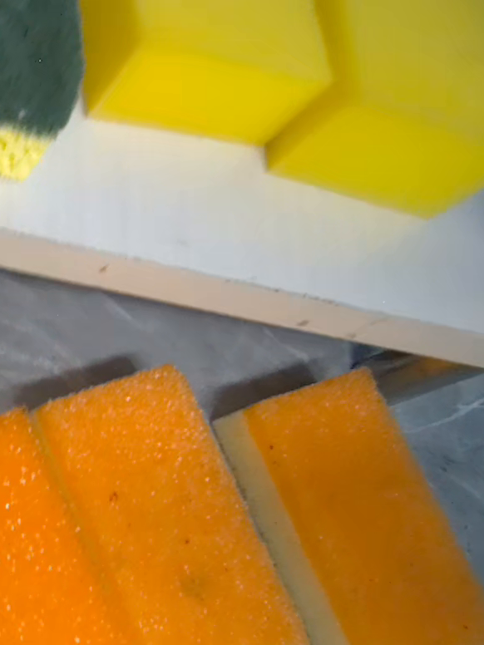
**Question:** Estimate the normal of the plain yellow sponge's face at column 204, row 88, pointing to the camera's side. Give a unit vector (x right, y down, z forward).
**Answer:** (0.22, 0.87, -0.44)

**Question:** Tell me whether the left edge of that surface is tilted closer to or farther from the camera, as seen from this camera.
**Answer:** closer

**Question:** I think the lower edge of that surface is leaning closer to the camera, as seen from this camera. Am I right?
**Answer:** nope

